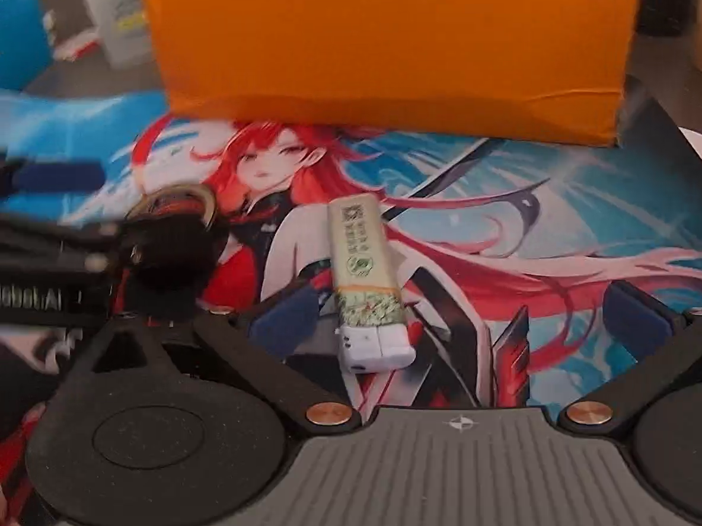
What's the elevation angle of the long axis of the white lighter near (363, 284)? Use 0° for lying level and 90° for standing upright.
0 degrees
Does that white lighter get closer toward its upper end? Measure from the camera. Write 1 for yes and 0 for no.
0
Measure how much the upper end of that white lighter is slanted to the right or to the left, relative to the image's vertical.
Left by 9 degrees
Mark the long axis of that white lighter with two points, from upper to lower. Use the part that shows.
(350, 195) and (379, 372)
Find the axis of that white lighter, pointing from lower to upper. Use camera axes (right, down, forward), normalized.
(-0.09, -0.74, 0.67)
